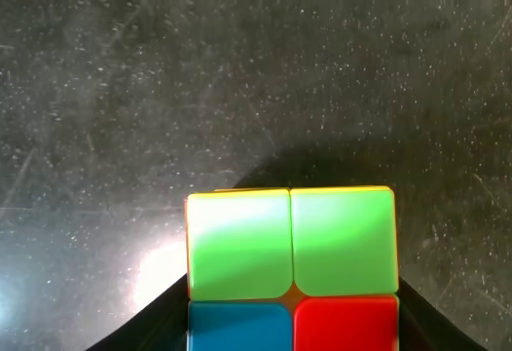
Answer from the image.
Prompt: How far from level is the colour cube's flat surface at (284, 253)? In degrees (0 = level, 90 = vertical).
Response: 3°

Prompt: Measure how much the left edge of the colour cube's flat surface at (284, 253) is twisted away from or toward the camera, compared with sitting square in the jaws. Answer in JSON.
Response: {"direction": "toward", "degrees": 1}

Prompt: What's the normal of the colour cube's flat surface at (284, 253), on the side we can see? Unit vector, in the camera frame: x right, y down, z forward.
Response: [-0.11, -0.08, -0.99]

